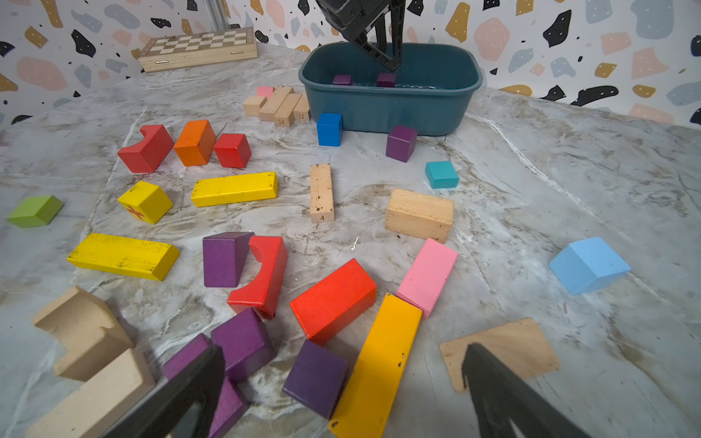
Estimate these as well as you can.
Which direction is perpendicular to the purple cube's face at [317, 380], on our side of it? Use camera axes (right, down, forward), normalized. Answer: (-0.04, -0.58, -0.81)
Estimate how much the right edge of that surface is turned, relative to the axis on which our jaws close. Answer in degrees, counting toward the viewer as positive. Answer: 3
